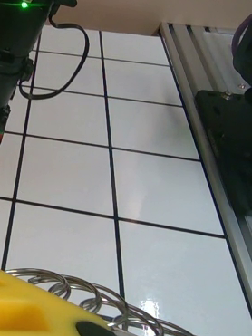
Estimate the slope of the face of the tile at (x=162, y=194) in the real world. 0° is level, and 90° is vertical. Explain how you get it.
Normal (right, down, forward): x=0.30, y=-0.67, z=-0.68
Up: x=0.30, y=-0.67, z=-0.68
Result: 0°
